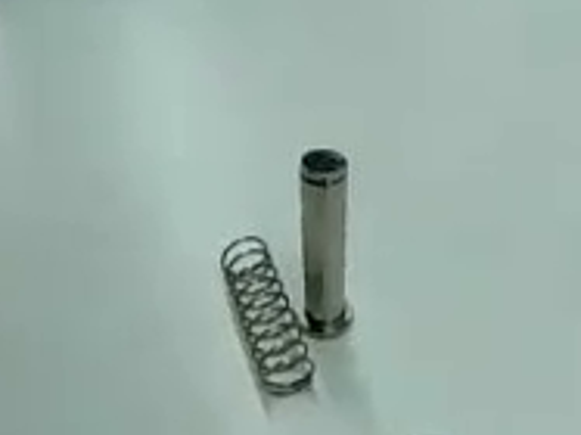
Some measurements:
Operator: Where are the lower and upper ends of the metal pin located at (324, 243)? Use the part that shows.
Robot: (326, 337) and (323, 150)
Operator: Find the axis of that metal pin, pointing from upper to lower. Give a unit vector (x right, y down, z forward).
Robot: (0.05, 0.75, 0.66)
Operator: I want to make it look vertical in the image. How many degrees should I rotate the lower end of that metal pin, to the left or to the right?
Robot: Turn it 1° left.
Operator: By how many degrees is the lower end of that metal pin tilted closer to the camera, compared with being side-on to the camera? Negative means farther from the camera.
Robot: -45
